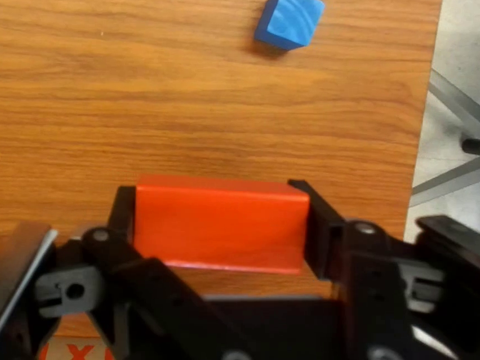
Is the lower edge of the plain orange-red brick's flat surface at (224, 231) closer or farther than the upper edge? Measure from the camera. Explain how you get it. Normal (right, down, forward): [0.15, 0.25, -0.96]
Result: farther
